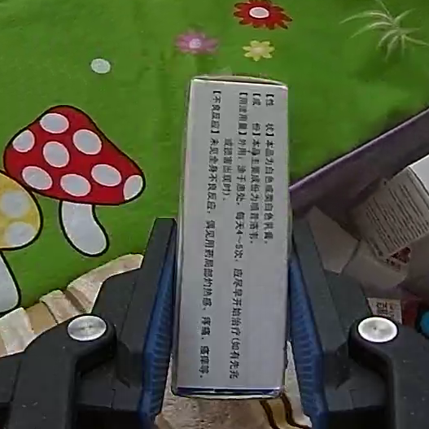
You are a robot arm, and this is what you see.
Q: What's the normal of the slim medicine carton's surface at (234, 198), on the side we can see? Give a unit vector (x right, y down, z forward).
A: x=0.06, y=-0.19, z=-0.98
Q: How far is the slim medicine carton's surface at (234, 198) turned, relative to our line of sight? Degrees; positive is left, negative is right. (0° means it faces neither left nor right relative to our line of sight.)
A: -6
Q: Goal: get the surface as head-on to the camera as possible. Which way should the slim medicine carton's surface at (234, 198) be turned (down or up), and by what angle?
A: turn it down by 13 degrees
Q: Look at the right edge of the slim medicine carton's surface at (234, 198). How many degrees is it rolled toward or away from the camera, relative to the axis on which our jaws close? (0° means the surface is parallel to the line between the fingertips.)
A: away by 4 degrees
